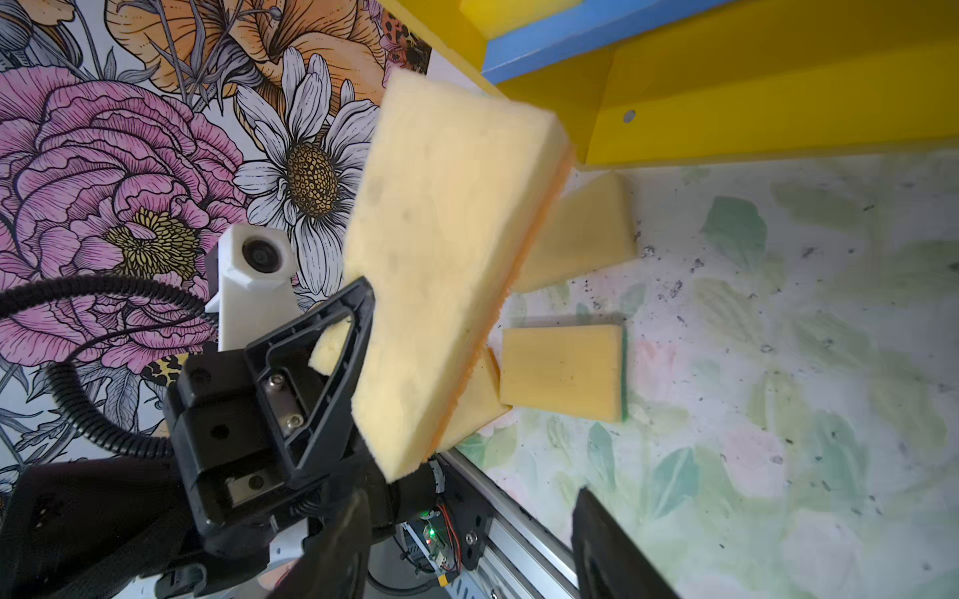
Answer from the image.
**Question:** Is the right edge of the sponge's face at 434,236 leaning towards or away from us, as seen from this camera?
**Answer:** towards us

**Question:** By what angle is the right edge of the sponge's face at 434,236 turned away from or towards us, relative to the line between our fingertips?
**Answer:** towards us by 41 deg

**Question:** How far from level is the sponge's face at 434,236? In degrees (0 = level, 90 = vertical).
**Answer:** 11 deg

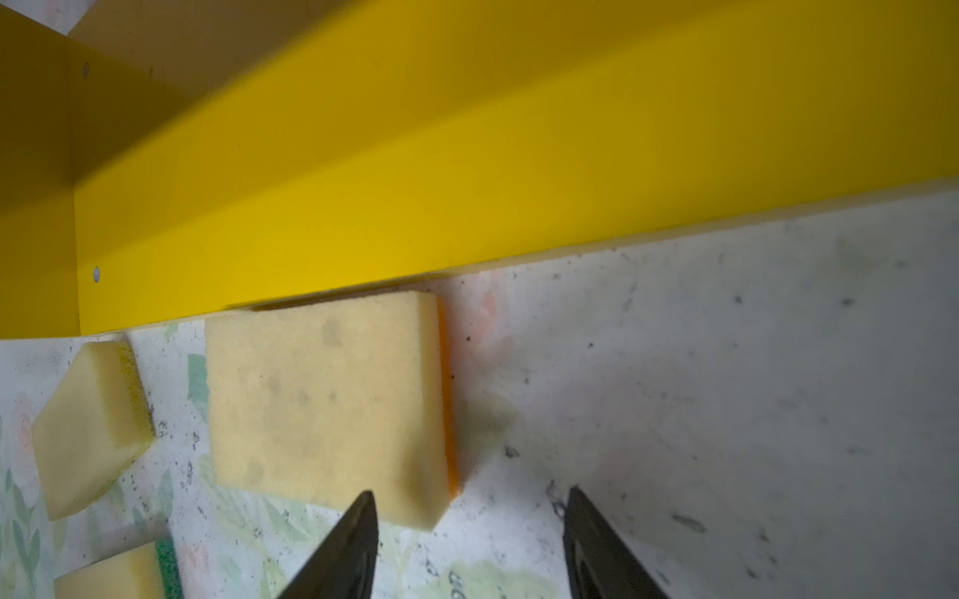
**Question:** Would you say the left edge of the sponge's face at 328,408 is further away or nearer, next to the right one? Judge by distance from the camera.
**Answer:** further away

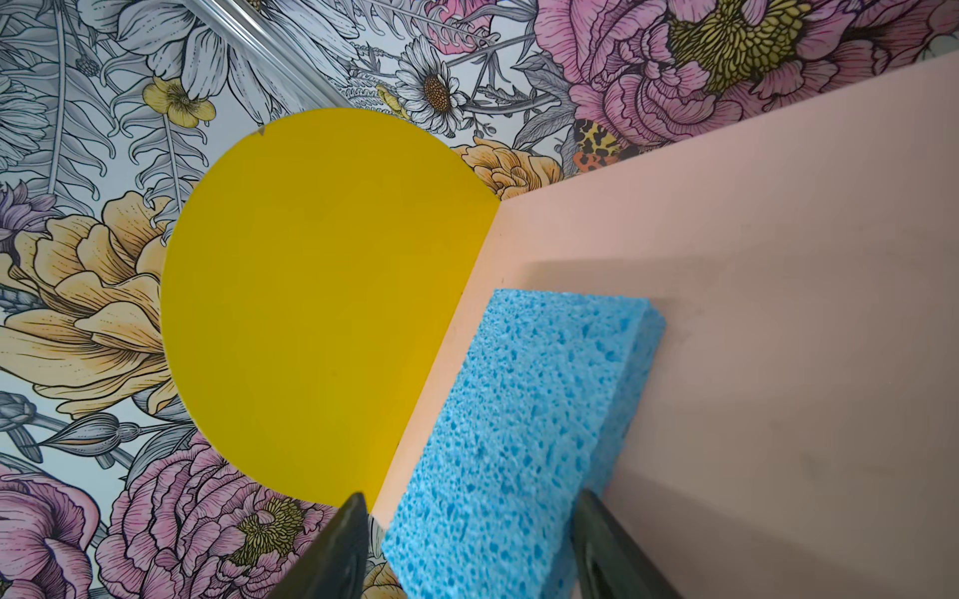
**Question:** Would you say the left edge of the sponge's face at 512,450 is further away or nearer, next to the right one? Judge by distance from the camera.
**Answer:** further away

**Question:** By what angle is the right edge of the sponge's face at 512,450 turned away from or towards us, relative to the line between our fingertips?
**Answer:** towards us by 40 deg

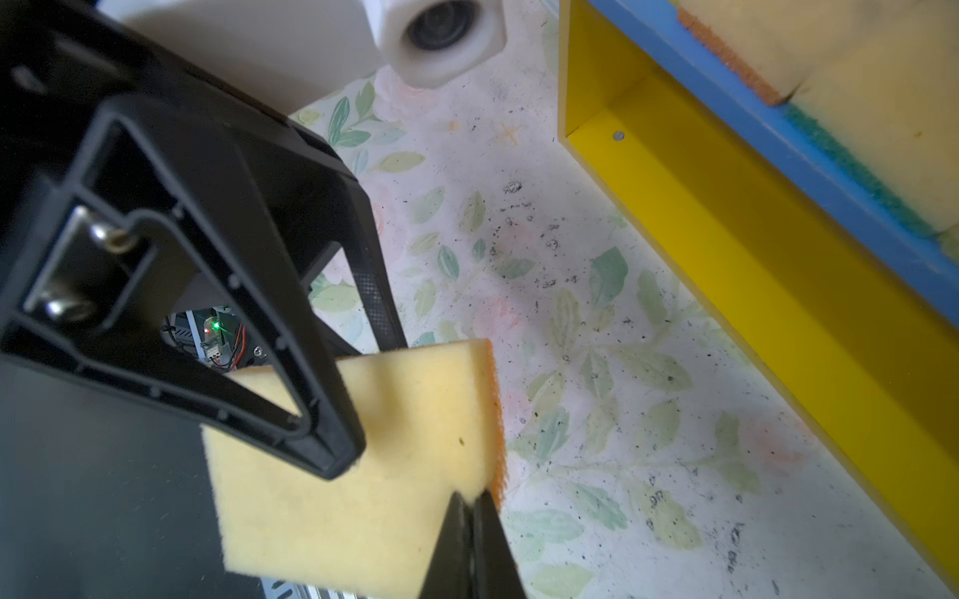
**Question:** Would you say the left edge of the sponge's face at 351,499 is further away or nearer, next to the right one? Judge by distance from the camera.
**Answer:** further away

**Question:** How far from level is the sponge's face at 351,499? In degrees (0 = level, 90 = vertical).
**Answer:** 15 deg

